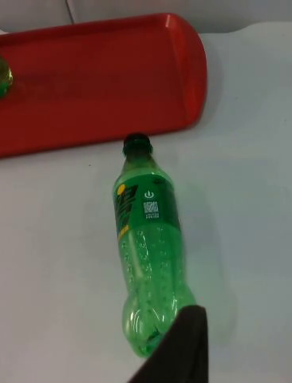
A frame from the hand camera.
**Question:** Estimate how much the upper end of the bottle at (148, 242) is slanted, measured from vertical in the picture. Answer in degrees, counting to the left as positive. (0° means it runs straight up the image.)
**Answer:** 6

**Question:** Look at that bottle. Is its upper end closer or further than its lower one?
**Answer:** further

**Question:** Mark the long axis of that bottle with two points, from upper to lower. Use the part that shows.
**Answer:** (136, 133) and (160, 354)

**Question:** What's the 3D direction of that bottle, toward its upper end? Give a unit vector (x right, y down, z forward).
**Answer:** (-0.08, -0.77, 0.63)

